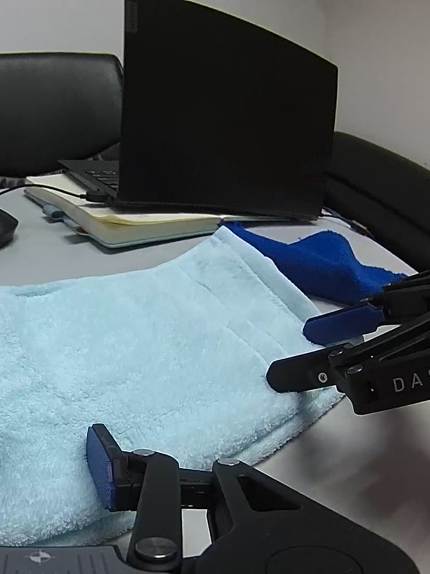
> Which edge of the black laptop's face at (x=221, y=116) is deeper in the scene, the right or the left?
right
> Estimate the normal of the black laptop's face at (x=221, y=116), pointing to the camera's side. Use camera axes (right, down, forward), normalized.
(0.57, 0.45, -0.69)
